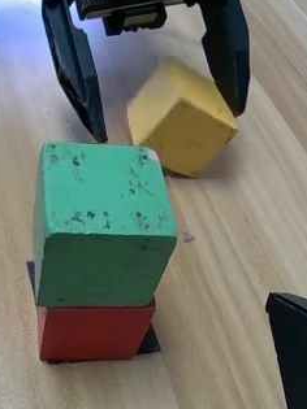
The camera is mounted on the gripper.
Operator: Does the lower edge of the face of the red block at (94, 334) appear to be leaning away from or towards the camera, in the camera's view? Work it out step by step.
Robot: Normal (right, down, forward): [0.18, 0.71, -0.68]
Result: away
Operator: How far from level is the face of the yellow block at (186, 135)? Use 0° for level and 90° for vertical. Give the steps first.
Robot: Normal (right, down, forward): [0.09, 0.69, -0.72]
Up: [0.24, -0.69, -0.68]
Result: 88 degrees
